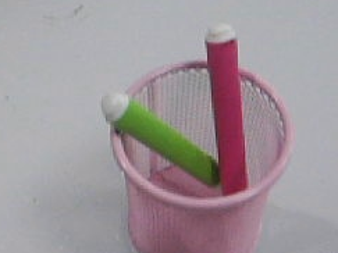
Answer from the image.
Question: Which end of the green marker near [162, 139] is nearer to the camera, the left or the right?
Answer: left

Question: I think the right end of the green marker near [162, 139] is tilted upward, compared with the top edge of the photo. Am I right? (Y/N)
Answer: N

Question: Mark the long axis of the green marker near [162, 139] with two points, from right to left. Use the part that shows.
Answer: [221, 179] and [103, 98]

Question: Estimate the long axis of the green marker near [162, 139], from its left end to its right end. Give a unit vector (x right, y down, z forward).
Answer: [0.60, 0.43, 0.68]

